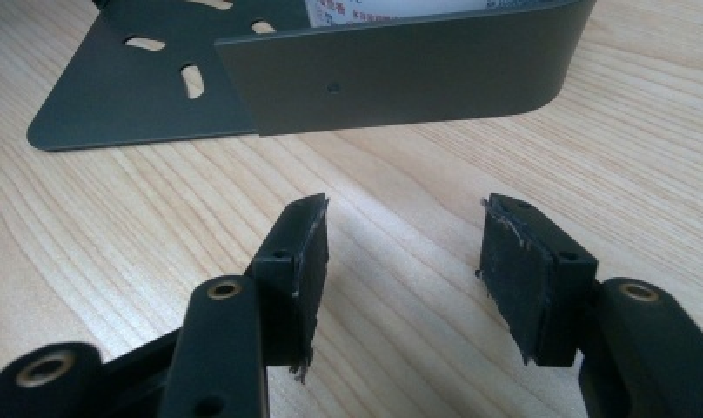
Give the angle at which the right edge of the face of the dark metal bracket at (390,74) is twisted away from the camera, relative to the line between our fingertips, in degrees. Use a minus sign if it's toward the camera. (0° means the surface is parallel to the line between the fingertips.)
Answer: 1
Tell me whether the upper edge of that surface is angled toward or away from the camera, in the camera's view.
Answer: toward
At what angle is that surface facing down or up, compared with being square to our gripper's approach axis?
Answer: down by 41°
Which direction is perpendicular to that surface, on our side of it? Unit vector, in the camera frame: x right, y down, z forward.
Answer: (0.00, 0.86, -0.51)
